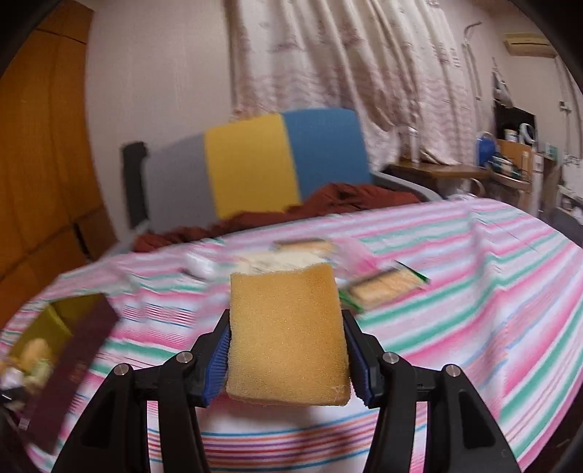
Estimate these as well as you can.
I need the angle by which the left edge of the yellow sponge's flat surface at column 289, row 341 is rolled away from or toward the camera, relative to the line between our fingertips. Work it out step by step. Normal (right, down, forward): (-0.05, -0.73, -0.68)
Line between the fingertips: (1.00, 0.00, 0.03)
Result: Away by 4 degrees.
